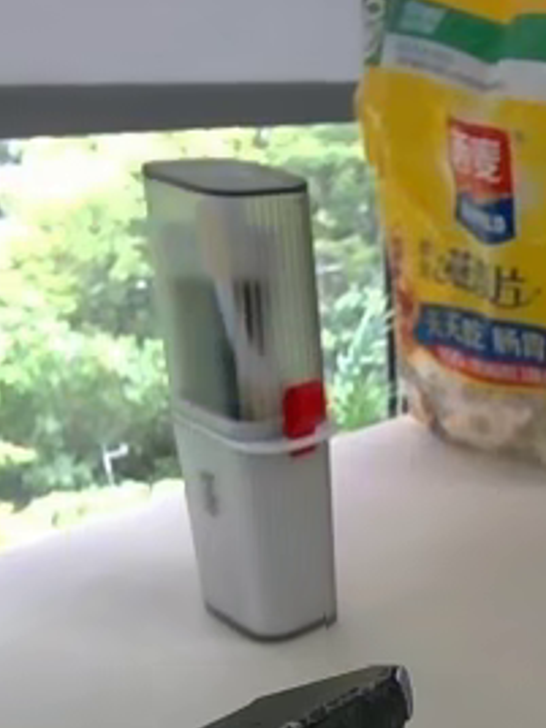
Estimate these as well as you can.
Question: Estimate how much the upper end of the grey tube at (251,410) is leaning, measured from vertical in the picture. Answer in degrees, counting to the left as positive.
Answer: 7

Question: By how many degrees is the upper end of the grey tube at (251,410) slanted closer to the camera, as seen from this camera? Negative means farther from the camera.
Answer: 13

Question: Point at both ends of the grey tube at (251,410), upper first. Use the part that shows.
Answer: (222,161) and (280,640)

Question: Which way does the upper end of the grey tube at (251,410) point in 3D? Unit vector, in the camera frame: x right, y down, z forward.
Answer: [-0.07, -0.98, -0.19]

